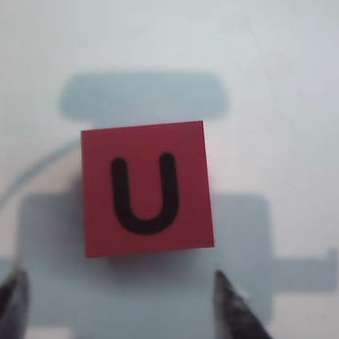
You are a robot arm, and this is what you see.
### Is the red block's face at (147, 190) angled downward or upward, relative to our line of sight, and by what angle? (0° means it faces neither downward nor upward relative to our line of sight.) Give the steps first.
Normal (right, down, forward): x=0.04, y=-0.06, z=-1.00
Result: up by 1°

